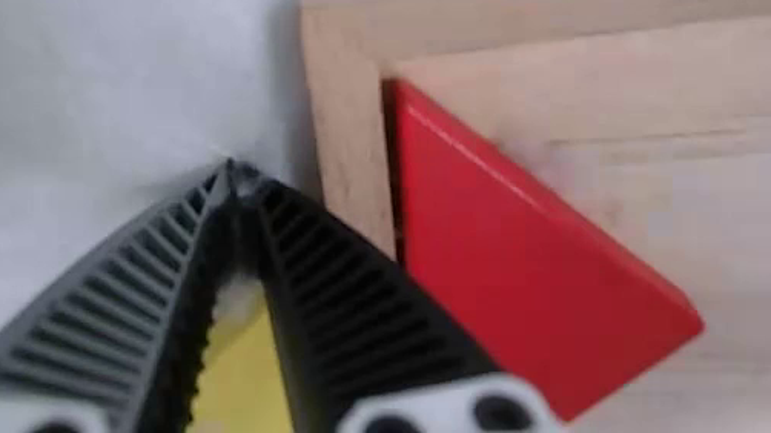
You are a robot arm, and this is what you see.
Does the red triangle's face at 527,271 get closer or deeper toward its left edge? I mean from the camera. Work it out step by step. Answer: Normal (right, down, forward): [0.11, 0.60, -0.79]
Result: closer
